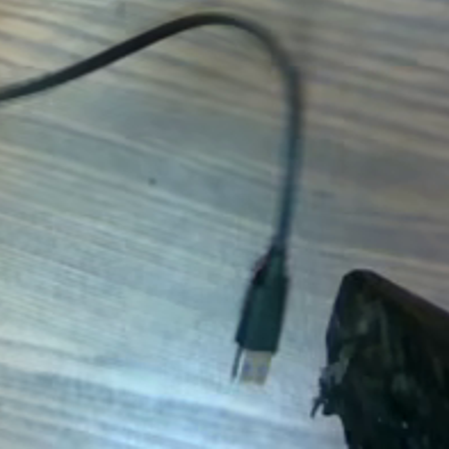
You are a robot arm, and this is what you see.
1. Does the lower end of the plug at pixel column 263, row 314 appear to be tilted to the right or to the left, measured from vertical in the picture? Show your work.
Ends: lower column 247, row 384; upper column 278, row 246
Result: To the left.
